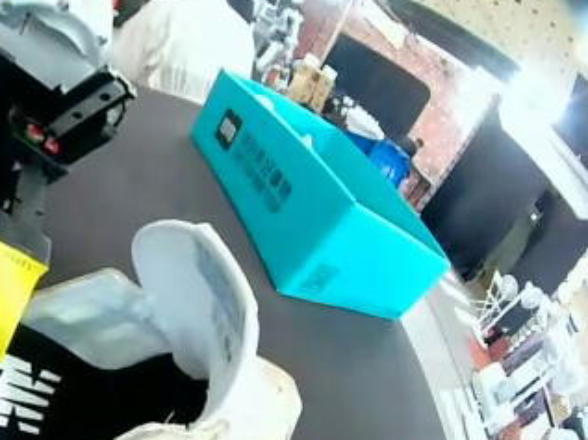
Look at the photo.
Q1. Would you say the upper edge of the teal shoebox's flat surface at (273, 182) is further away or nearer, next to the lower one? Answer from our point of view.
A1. Further away.

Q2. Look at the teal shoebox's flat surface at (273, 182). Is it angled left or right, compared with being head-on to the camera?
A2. Left.

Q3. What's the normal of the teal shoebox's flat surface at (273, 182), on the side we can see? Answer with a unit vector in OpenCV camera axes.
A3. [-0.67, -0.24, -0.70]

